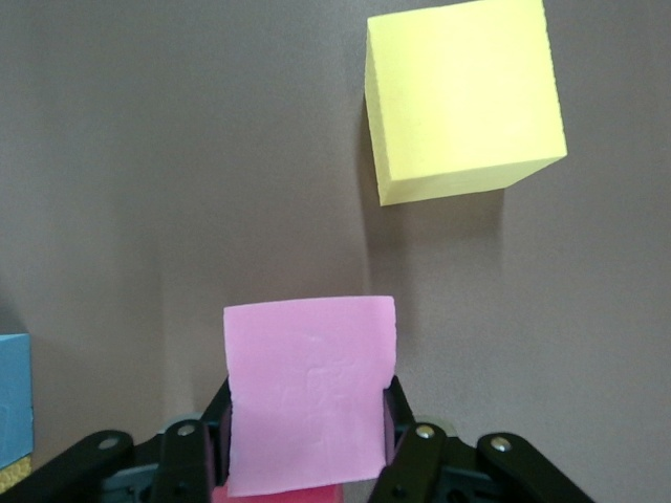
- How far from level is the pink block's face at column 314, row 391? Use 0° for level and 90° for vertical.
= 12°
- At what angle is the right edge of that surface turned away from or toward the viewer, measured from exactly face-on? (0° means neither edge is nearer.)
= 4° away from the viewer
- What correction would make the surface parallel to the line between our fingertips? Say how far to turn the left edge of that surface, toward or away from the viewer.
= turn it 8° away from the viewer
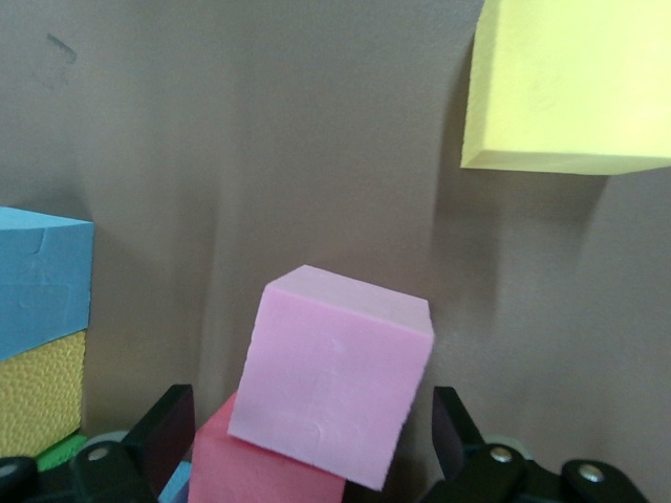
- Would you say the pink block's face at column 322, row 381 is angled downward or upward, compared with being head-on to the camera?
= downward
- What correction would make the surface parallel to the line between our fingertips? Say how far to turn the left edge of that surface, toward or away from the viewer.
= turn it 9° toward the viewer
